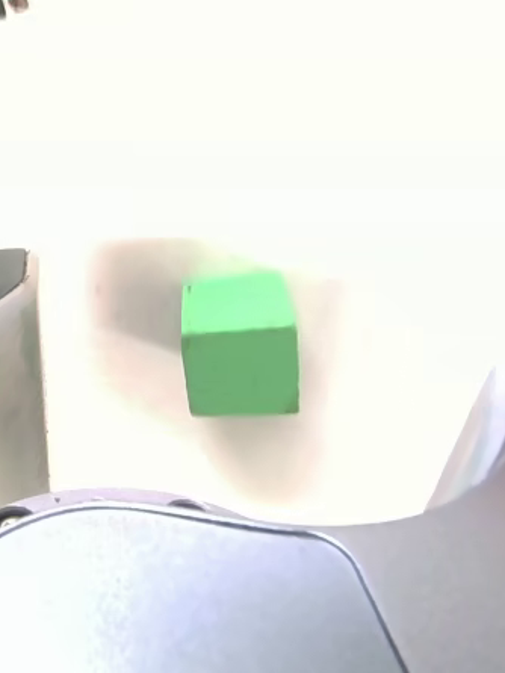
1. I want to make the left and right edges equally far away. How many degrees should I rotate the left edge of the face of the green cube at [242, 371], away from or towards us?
Turn it 4 degrees away from us.
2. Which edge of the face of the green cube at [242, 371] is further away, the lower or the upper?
Lower.
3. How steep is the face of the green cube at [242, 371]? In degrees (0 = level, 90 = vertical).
2 degrees.
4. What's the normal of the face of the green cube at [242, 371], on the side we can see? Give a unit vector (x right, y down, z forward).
(0.08, 0.53, -0.84)
